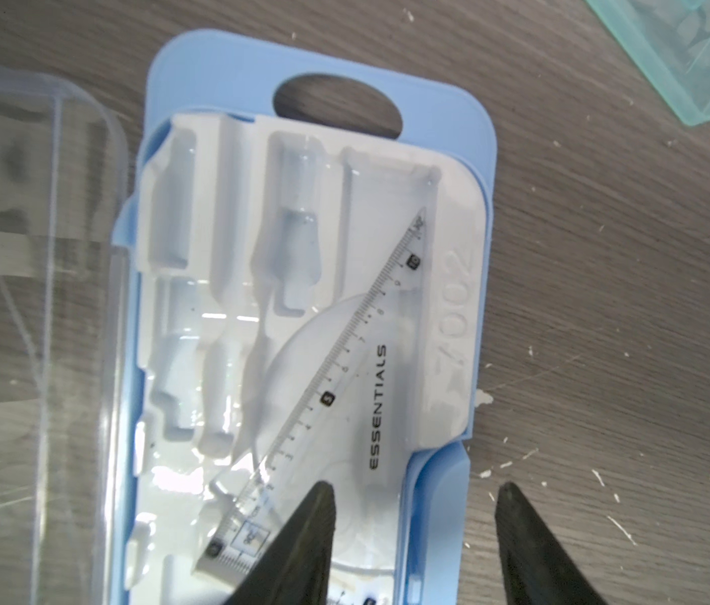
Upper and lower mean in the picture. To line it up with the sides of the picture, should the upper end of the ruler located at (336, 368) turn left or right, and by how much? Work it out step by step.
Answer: Ends: upper (429, 214); lower (210, 577)
Result: Turn it left by 31°
